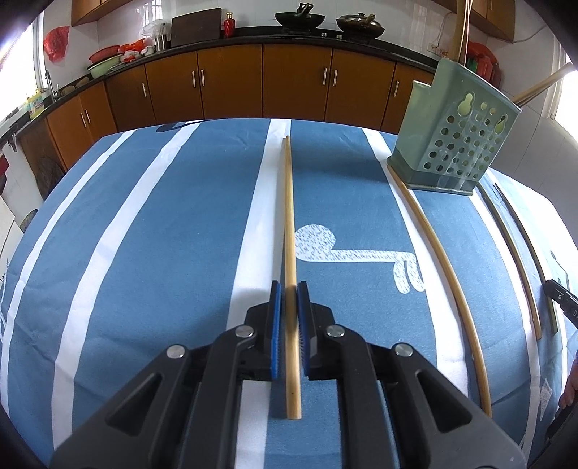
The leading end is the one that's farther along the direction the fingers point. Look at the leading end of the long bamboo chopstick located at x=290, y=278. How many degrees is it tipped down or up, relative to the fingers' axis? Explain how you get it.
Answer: Ends: upper x=287, y=136; lower x=293, y=419
Axis, lower to upper (right, down, forward): [-0.01, -0.78, 0.63]
Fingers: [-0.01, -0.26, 0.97]
Result: 36° up
